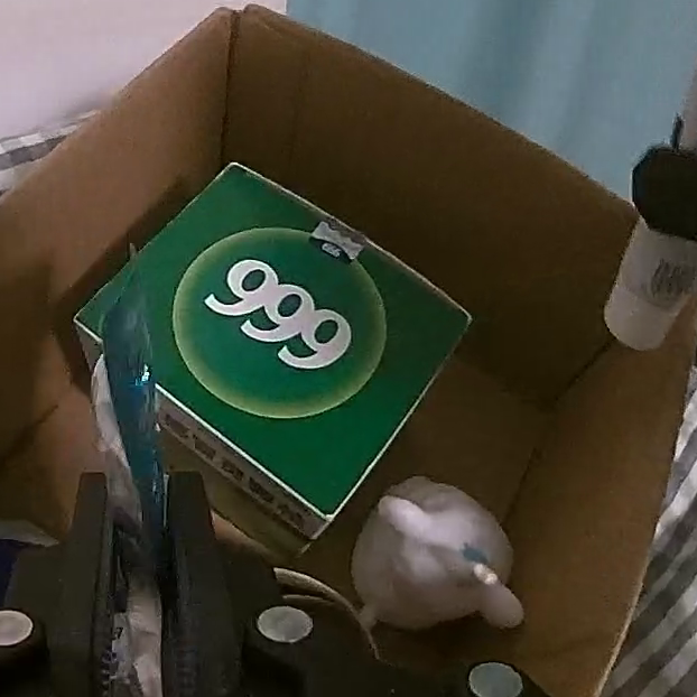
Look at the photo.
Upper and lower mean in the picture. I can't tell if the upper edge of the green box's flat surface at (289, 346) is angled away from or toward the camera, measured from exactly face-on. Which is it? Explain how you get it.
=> Normal (right, down, forward): (0.21, -0.46, -0.86)
Result: Away
